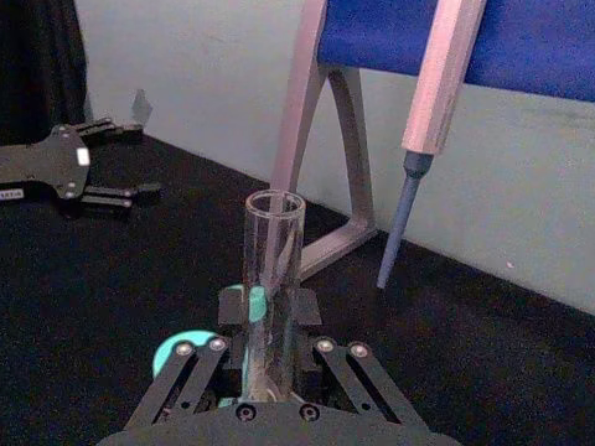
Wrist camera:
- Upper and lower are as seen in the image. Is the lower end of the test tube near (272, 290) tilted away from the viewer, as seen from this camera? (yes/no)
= Yes
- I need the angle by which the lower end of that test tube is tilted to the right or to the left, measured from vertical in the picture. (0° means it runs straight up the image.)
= To the left by 2°
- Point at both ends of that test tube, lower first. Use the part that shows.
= (267, 402) and (276, 190)
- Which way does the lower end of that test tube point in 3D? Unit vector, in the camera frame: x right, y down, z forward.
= [-0.05, 0.93, 0.36]
